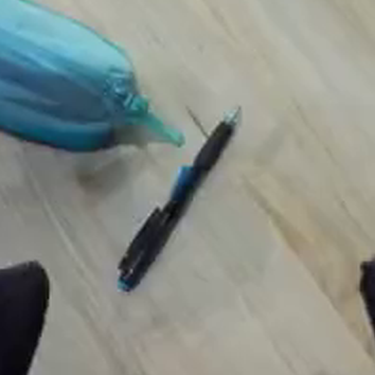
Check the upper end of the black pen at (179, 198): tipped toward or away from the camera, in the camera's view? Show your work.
Ends: upper (239, 108); lower (120, 288)
Axis, lower to upper (right, down, forward): [0.53, -0.80, 0.28]
Result: away from the camera
